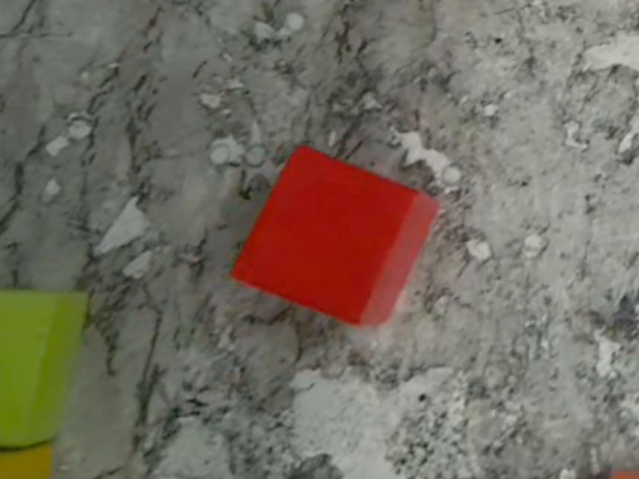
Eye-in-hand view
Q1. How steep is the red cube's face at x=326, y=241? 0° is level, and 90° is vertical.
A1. 2°

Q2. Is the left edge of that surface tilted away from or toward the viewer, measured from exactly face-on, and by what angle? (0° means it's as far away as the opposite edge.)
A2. away from the viewer by 12°

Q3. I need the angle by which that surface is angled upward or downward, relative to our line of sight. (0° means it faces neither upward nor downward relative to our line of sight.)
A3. 0°

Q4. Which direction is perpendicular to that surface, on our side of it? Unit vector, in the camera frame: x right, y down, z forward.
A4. x=-0.21, y=0.00, z=-0.98

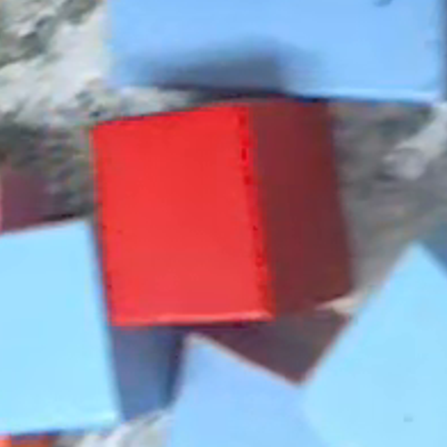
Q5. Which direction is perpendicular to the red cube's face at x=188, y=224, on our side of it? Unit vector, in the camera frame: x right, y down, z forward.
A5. x=-0.49, y=0.07, z=-0.87

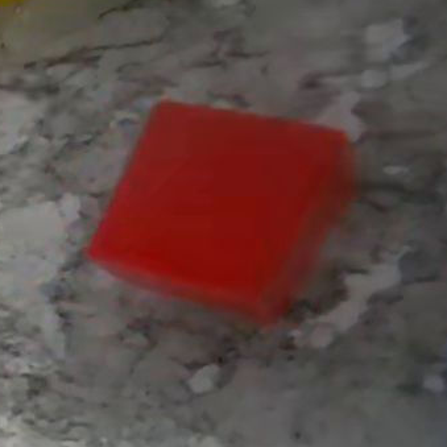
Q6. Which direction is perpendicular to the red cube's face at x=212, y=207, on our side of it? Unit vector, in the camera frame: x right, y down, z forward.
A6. x=-0.16, y=-0.23, z=-0.96

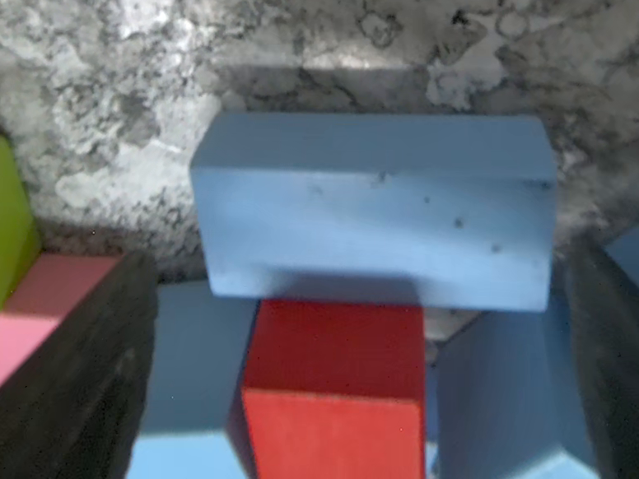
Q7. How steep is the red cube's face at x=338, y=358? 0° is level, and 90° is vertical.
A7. 85°

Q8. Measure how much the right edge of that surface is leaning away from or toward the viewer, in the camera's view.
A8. toward the viewer by 4°

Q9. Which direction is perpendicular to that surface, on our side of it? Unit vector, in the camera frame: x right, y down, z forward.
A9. x=-0.07, y=-0.62, z=-0.78

